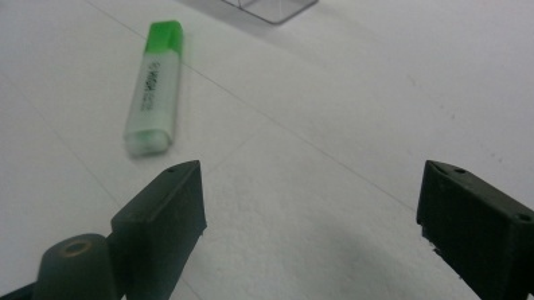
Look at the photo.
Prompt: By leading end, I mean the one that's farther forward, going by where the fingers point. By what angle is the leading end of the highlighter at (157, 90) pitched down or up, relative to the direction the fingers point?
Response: Up by 37 deg.

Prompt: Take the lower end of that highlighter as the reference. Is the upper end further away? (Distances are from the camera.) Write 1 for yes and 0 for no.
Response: 1

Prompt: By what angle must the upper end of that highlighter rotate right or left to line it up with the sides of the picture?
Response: Turn it left by 9 deg.

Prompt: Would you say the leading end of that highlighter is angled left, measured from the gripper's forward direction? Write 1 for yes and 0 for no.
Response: 1

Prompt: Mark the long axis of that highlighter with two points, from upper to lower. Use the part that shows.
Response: (169, 18) and (145, 158)

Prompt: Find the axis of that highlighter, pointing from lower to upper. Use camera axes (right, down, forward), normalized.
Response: x=-0.10, y=-0.79, z=0.61

